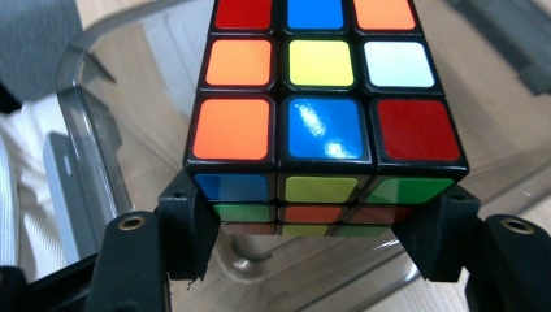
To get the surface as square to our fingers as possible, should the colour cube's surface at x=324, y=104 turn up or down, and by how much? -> Turn it down by 40 degrees.
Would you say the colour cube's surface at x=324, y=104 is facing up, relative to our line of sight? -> Yes.
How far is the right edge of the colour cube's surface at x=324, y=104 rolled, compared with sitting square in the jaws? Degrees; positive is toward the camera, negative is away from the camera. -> 1
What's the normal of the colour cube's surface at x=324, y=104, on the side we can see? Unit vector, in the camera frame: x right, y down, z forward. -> x=0.00, y=-0.39, z=-0.92
